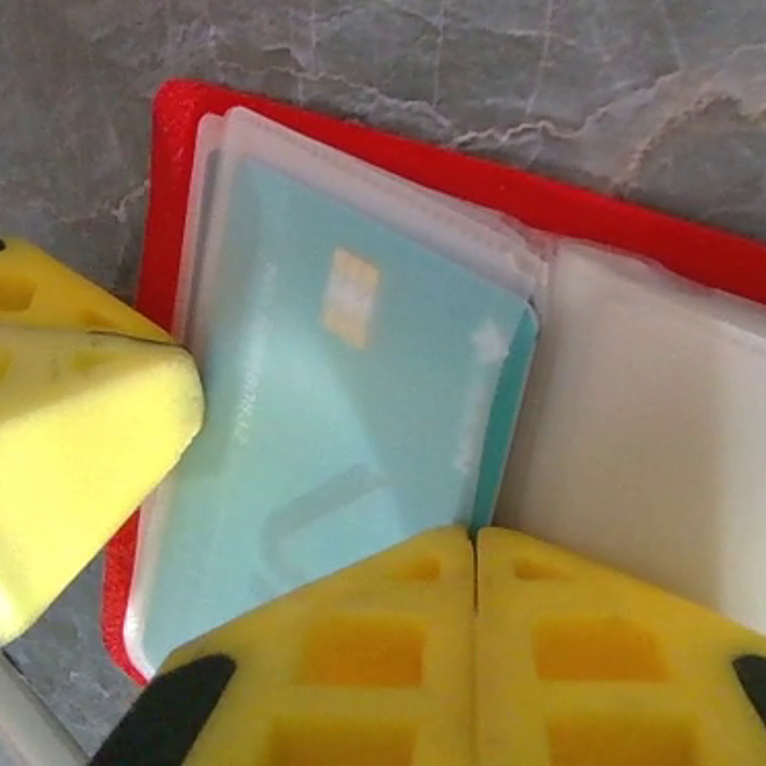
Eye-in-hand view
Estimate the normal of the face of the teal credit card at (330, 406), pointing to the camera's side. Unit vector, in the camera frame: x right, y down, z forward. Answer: (-0.69, 0.19, -0.70)
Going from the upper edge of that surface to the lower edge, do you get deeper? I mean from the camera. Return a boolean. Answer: True
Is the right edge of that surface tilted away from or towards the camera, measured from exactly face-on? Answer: Towards the camera.
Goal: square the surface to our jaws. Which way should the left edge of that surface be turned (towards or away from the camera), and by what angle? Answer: Turn it towards the camera by 37°.
